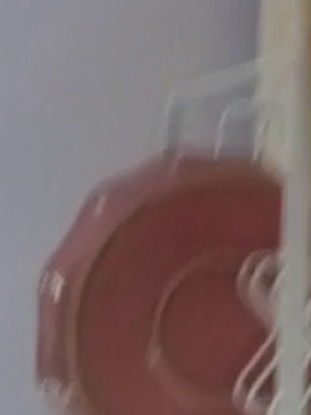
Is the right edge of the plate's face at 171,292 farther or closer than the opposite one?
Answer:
farther
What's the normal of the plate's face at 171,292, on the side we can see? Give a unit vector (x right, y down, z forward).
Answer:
(0.22, 0.02, -0.97)
